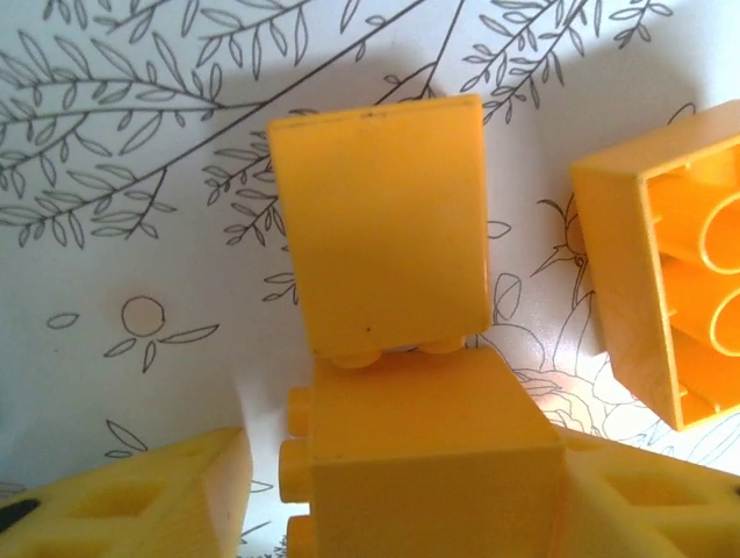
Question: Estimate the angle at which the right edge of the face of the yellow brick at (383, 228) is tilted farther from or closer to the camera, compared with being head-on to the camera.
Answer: farther by 6°

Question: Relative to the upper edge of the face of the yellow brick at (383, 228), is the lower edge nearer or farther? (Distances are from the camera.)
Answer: farther

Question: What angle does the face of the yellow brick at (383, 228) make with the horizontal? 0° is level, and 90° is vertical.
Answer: 1°

